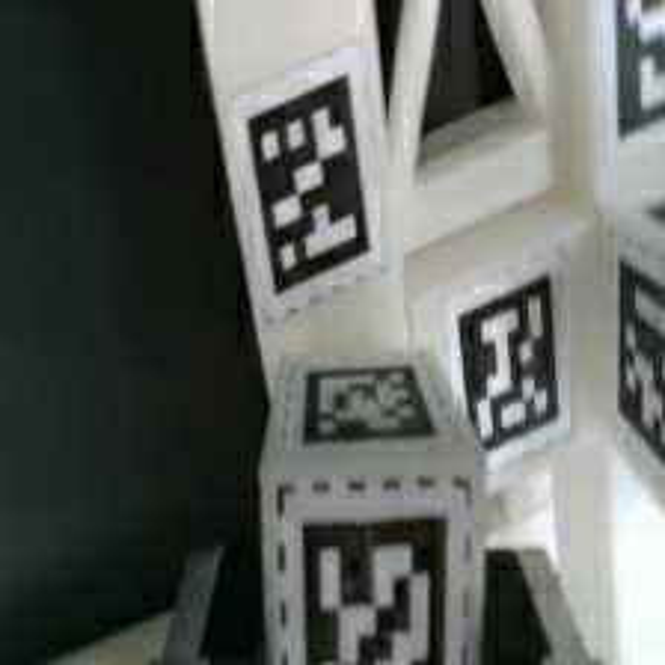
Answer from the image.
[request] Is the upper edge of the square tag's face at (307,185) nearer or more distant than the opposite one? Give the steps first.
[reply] Normal (right, down, forward): [0.07, 0.34, -0.94]
Result: Nearer
